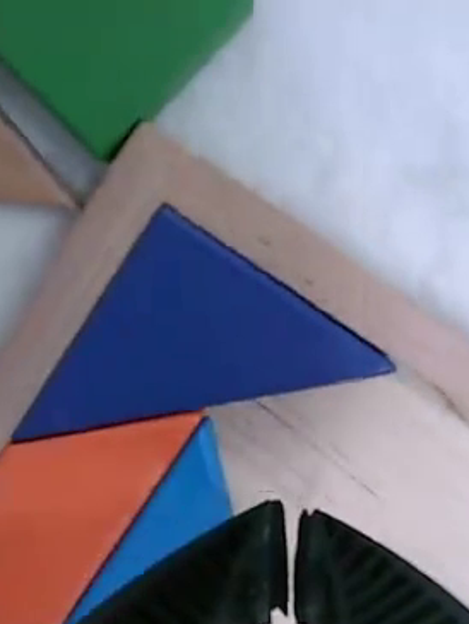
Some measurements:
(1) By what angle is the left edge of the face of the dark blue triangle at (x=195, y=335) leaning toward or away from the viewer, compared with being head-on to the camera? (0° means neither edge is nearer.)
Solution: away from the viewer by 8°
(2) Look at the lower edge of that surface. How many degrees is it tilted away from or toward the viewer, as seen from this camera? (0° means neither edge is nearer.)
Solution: away from the viewer by 13°
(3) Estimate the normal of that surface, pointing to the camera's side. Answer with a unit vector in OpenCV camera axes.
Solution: [-0.08, 0.19, -0.98]
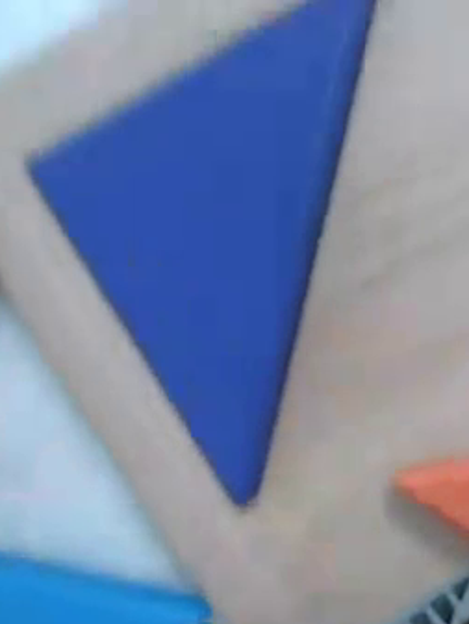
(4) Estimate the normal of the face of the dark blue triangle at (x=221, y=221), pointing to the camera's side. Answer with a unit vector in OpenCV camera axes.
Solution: [-0.29, 0.02, -0.96]
